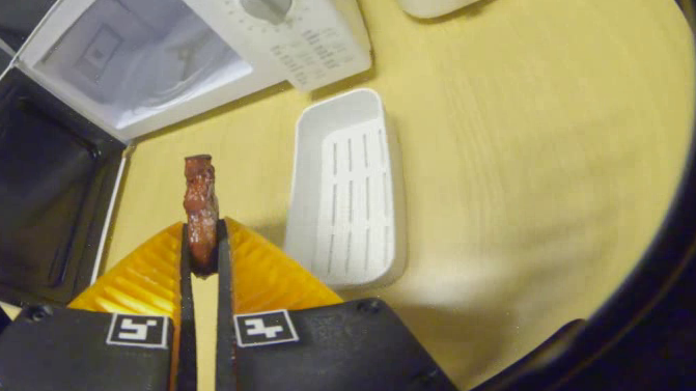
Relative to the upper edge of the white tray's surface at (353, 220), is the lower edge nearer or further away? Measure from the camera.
Nearer.

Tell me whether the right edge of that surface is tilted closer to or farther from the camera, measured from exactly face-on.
Closer.

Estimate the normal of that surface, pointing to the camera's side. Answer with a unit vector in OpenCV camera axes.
(-0.35, -0.35, -0.87)

